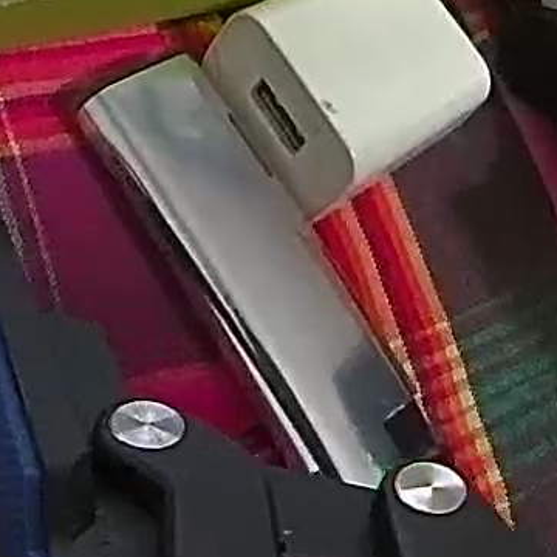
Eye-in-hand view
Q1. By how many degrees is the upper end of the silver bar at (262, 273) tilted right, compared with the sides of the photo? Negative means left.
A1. -32

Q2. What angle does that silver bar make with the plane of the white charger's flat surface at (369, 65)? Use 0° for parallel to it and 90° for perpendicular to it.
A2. 3°.

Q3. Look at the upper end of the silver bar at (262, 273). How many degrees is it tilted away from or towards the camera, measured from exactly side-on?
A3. 6° away.

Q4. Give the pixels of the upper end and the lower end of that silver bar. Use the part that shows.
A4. (131, 68) and (383, 480)

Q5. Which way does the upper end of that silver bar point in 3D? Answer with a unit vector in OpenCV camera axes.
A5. x=-0.54, y=-0.84, z=0.08

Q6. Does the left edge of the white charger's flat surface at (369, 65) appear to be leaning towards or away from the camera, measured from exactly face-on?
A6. Towards.

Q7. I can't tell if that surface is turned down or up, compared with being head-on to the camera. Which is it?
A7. Up.

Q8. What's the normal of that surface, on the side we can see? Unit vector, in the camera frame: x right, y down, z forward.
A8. x=0.49, y=-0.34, z=-0.80

